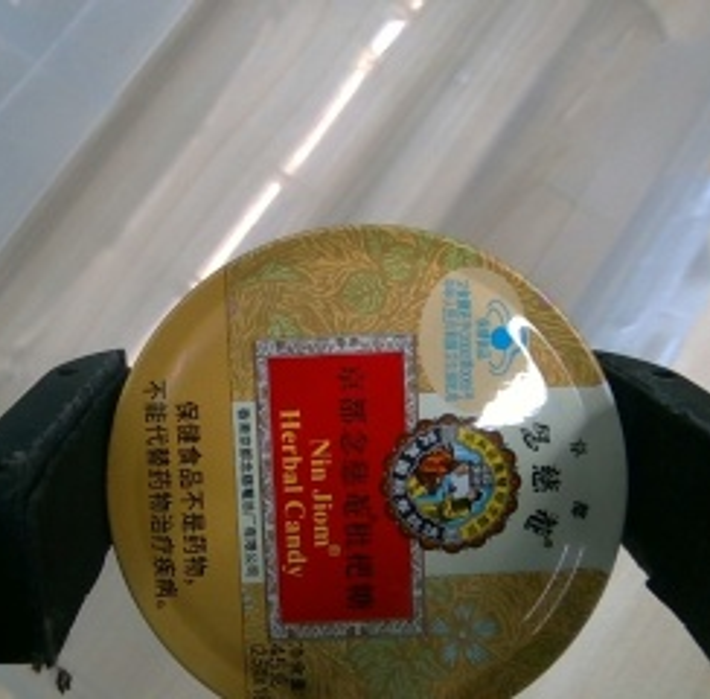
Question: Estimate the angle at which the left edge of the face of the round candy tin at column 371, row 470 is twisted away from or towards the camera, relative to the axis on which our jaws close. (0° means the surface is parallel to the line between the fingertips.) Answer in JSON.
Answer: {"direction": "away", "degrees": 1}

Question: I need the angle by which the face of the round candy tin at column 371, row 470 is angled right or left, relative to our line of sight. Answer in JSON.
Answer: {"direction": "right", "degrees": 5}

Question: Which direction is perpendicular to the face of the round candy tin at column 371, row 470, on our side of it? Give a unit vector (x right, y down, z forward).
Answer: (0.06, -0.01, -1.00)

